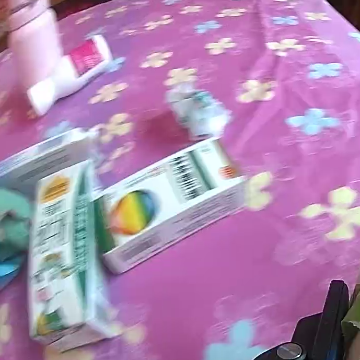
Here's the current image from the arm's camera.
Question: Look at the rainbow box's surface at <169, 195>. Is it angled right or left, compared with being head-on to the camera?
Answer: Left.

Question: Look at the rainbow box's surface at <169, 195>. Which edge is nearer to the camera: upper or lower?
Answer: The lower edge.

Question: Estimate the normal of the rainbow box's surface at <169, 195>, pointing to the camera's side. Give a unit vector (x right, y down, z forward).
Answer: (-0.24, -0.64, -0.73)

